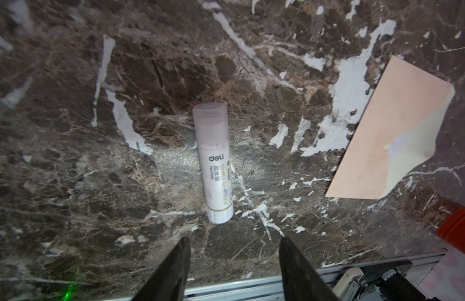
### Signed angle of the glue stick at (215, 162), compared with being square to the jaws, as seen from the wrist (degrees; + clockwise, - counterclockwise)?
-4

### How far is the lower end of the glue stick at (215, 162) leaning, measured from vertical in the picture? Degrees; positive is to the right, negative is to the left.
7

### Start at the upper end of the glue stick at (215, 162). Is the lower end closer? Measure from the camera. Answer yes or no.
No.

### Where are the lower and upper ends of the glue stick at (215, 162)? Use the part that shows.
(222, 223) and (208, 102)

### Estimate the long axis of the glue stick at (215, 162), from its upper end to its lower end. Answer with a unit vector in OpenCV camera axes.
(0.06, 0.90, 0.43)

